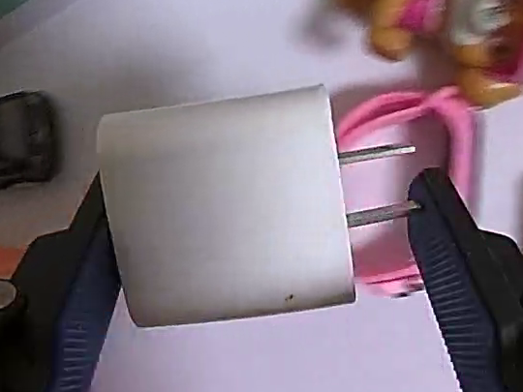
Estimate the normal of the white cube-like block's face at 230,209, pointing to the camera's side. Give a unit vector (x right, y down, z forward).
[-0.04, 0.12, -0.99]
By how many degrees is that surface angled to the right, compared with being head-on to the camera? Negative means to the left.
-6
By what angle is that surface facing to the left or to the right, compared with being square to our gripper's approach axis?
left by 3 degrees
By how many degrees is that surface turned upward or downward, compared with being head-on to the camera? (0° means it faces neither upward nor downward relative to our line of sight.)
down by 8 degrees
